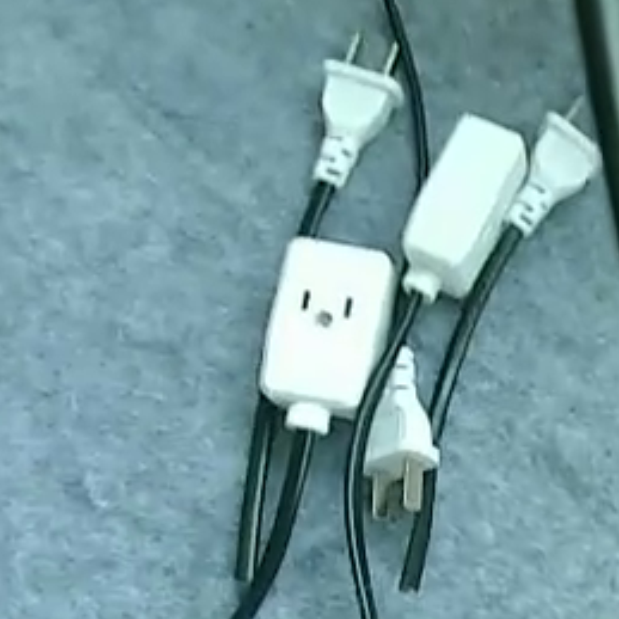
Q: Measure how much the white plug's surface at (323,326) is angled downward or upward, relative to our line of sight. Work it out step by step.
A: Normal (right, down, forward): (-0.21, -0.38, -0.90)
Result: Upward by 22 degrees.
